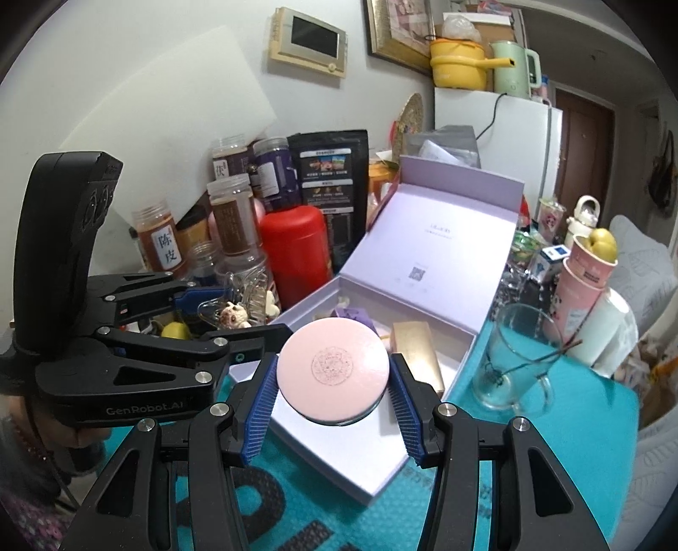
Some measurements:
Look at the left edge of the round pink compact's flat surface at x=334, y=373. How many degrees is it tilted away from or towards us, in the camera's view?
7 deg away
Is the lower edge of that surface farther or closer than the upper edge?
closer
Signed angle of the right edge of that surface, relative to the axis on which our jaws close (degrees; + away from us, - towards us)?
-7
